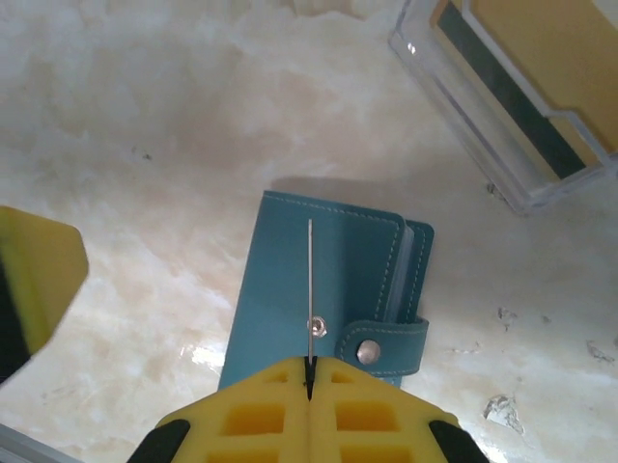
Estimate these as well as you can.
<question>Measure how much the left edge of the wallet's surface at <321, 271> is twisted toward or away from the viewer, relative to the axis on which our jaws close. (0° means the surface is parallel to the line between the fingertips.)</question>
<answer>33 deg away from the viewer.</answer>
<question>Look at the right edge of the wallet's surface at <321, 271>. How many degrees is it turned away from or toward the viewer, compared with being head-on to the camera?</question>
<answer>31 deg toward the viewer.</answer>
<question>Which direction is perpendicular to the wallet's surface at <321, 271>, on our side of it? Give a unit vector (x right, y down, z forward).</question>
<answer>x=-0.54, y=-0.11, z=-0.84</answer>
